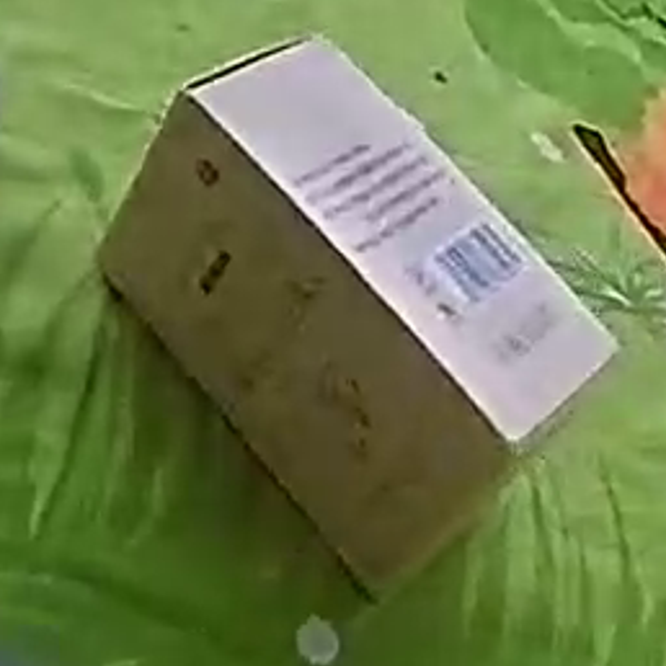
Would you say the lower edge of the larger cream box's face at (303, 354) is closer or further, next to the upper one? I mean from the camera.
Further
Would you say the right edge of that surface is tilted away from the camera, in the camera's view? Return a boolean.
False
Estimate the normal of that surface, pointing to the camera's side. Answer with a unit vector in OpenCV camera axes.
x=-0.55, y=0.32, z=-0.77
